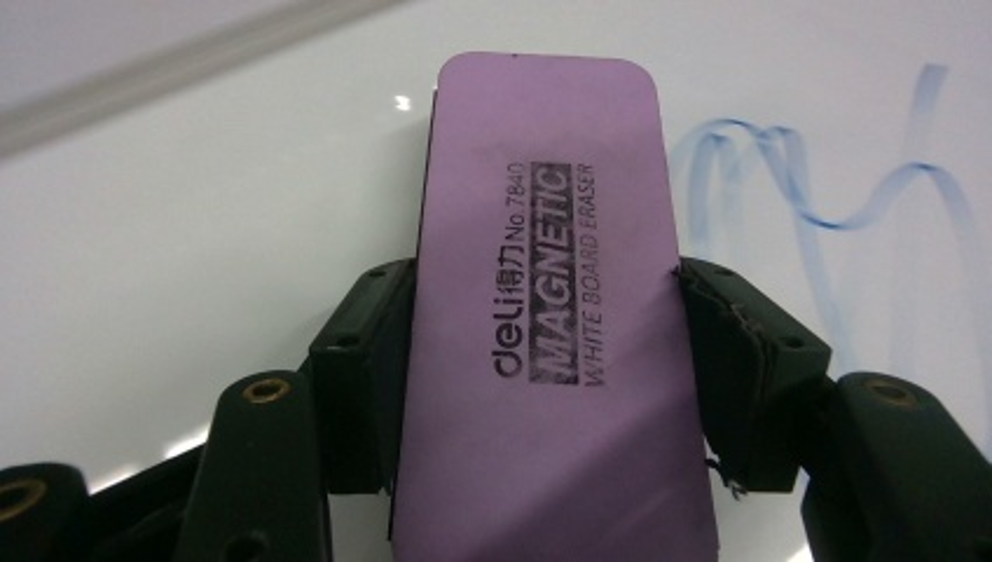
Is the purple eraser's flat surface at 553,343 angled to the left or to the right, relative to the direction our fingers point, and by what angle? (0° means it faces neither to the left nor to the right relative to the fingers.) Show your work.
Normal (right, down, forward): x=0.05, y=-0.34, z=-0.94
Fingers: x=0.00, y=-0.32, z=0.95
Result: 4° right
